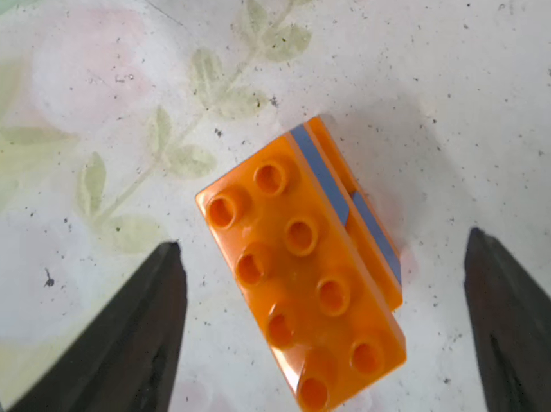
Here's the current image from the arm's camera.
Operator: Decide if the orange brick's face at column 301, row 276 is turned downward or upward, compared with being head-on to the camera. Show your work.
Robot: Normal (right, down, forward): (-0.20, 0.17, -0.96)
Result: Down
